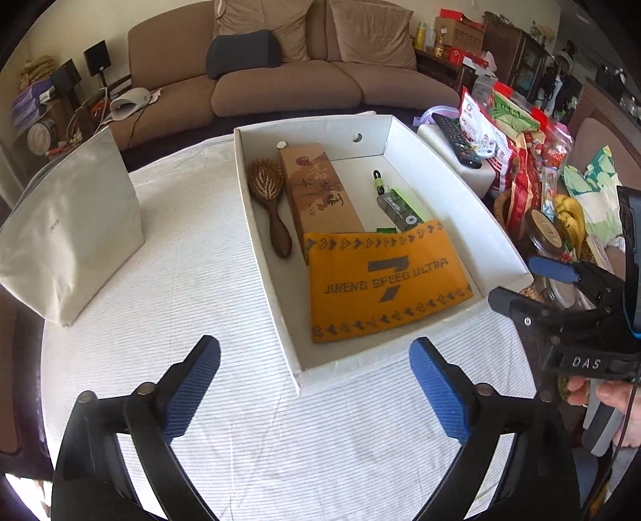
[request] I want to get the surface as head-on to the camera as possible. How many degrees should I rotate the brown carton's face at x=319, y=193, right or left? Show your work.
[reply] Normal (right, down, forward): (0.07, -0.53, -0.84)
Result: turn it 5 degrees left
